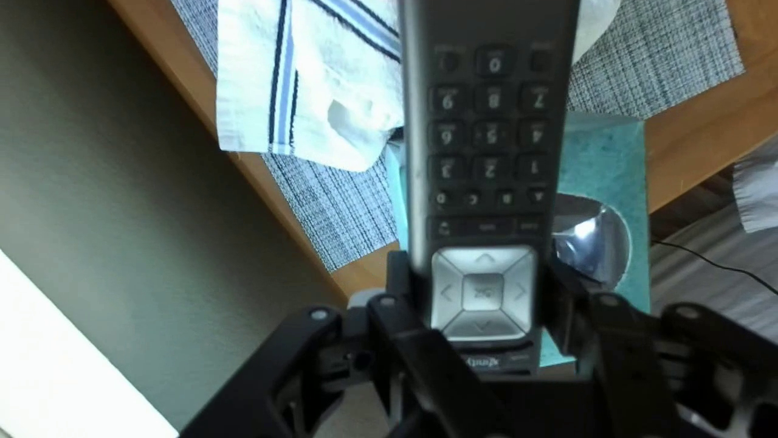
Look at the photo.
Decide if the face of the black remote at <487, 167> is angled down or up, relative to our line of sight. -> down
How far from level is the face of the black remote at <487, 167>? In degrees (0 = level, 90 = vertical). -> 3 deg
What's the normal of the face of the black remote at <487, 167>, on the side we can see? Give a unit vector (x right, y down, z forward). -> x=0.03, y=0.35, z=-0.94
